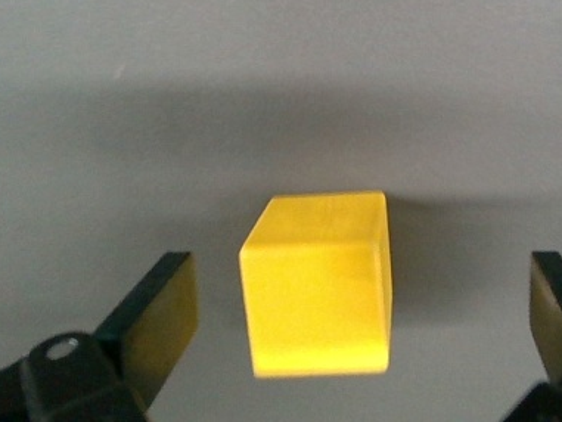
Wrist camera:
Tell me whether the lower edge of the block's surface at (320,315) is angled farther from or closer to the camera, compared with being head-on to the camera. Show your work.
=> Normal (right, down, forward): (-0.15, 0.35, -0.93)
Result: farther
